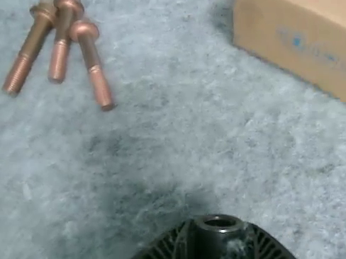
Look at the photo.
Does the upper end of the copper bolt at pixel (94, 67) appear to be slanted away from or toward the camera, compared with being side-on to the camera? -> Away from the camera
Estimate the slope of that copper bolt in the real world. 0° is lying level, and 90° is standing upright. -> 3 degrees
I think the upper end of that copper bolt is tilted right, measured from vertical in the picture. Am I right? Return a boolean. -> False
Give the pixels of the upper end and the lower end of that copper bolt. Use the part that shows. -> (80, 20) and (107, 110)
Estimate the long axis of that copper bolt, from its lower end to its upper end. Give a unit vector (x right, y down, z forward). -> [-0.29, -0.80, 0.53]
